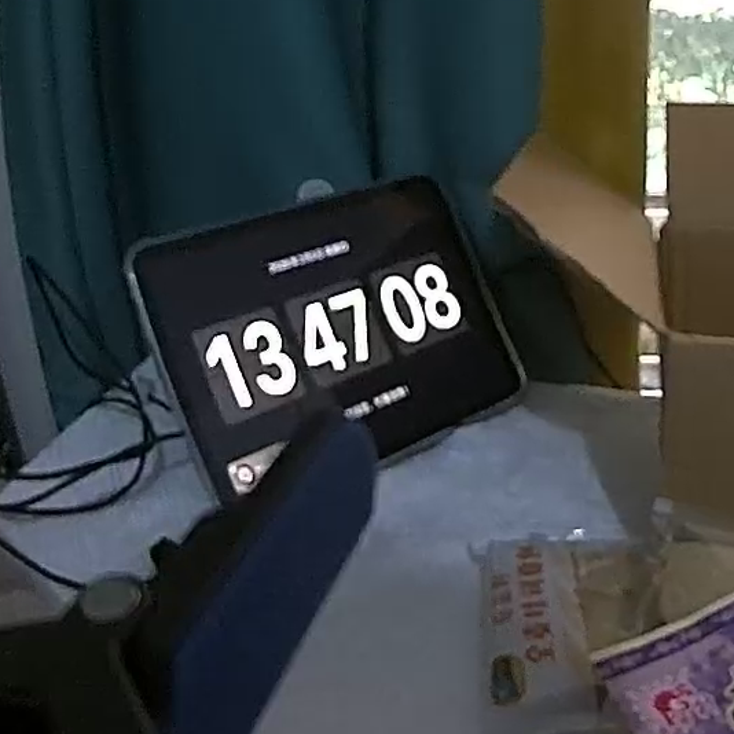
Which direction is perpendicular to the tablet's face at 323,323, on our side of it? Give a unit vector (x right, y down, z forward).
(0.38, -0.18, -0.91)
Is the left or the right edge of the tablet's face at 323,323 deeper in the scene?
Right
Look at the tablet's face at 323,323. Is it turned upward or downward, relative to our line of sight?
Up
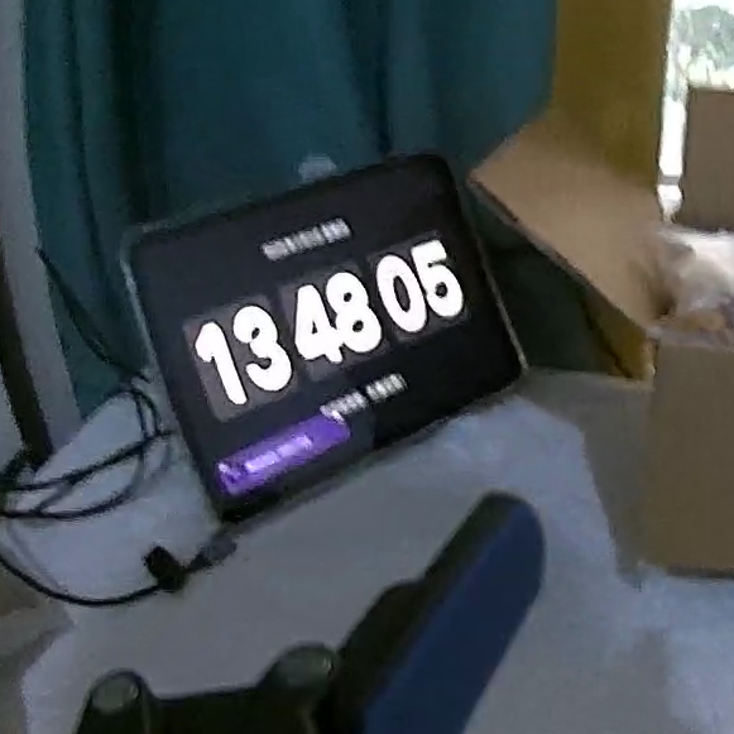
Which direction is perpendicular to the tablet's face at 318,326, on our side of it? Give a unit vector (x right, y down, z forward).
(0.32, -0.12, -0.94)
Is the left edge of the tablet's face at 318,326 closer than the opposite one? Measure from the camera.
Yes
